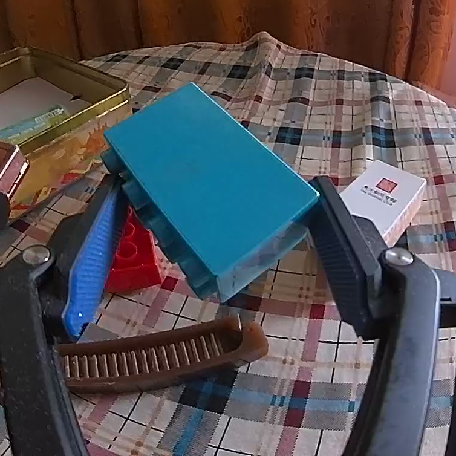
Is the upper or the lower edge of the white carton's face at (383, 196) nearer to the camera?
The lower edge

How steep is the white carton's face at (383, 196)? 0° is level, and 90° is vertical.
2 degrees

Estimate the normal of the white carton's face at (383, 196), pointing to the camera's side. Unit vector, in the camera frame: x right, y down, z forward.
[-0.07, -0.66, -0.75]

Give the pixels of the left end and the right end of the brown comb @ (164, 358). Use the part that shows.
(63, 375) and (263, 328)

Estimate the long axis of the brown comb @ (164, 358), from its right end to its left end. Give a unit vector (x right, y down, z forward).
[-0.94, 0.30, -0.16]

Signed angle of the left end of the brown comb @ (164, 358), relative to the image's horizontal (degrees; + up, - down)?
-13

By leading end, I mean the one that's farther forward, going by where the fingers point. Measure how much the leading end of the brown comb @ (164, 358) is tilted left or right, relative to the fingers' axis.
Right by 74 degrees

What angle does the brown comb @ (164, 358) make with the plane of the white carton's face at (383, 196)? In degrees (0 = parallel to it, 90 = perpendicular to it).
1 degree

